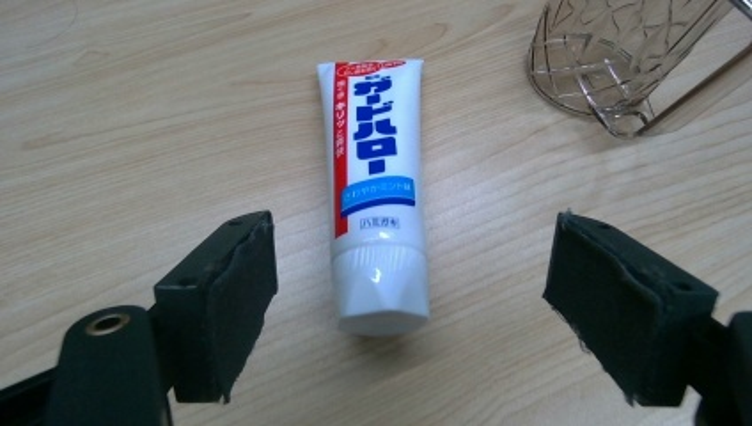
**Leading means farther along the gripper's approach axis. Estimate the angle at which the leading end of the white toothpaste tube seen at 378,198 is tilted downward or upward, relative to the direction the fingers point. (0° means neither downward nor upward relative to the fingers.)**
40 degrees upward

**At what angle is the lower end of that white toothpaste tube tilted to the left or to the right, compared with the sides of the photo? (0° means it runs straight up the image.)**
5 degrees to the right

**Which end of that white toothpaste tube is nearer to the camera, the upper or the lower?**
the lower end

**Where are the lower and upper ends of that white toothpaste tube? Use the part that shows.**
390,333 and 365,61

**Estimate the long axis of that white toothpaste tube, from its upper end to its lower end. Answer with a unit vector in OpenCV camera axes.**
(0.07, 0.84, -0.54)

